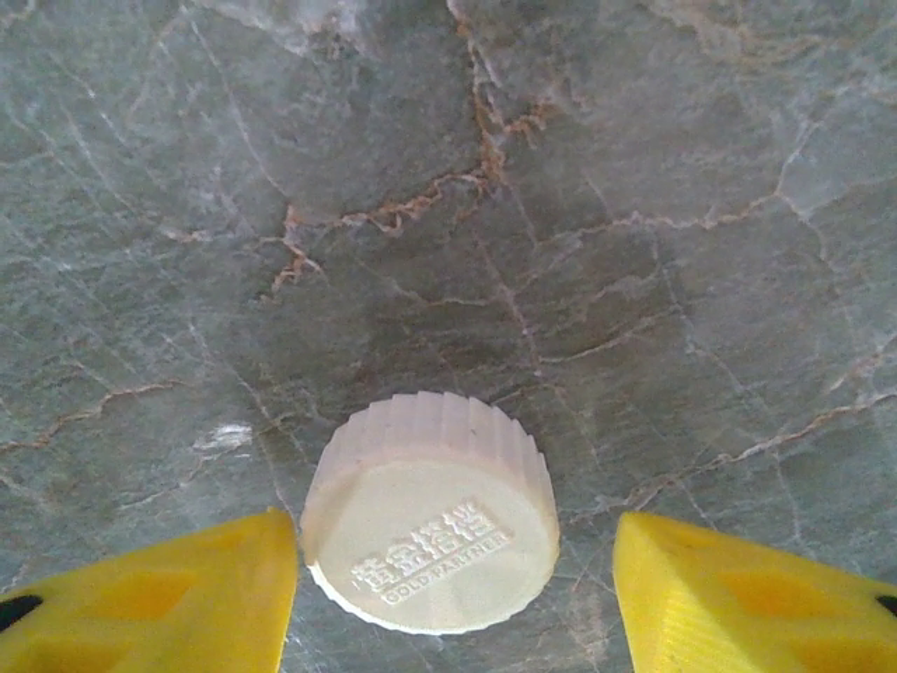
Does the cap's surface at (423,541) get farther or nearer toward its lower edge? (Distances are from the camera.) Farther
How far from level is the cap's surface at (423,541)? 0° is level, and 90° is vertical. 1°
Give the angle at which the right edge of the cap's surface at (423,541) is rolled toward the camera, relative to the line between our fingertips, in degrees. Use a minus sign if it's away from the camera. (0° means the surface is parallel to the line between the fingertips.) 2
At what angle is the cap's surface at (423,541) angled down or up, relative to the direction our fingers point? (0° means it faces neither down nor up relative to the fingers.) 0°
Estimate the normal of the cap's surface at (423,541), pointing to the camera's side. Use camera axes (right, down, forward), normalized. x=-0.05, y=0.45, z=-0.89
